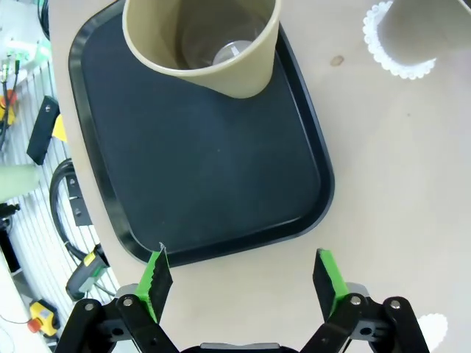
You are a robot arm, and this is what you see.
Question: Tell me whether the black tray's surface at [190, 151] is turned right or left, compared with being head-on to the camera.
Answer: Left.

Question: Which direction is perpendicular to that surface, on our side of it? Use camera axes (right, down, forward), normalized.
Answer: (-0.17, 0.14, -0.98)

